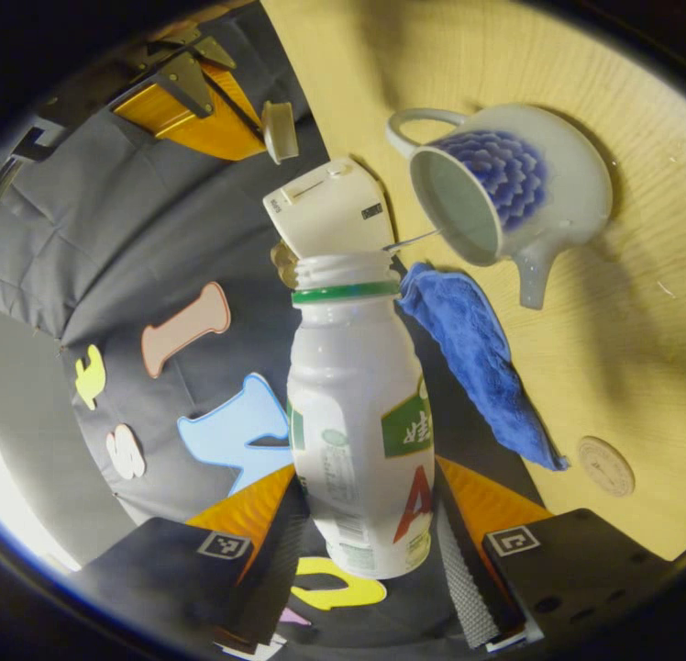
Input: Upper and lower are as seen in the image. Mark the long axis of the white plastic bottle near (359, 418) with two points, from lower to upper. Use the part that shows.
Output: (383, 578) and (338, 254)
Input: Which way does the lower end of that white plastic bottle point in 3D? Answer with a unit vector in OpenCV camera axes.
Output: x=0.11, y=0.99, z=0.01
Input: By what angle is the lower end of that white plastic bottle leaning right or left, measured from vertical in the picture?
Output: 8 degrees right
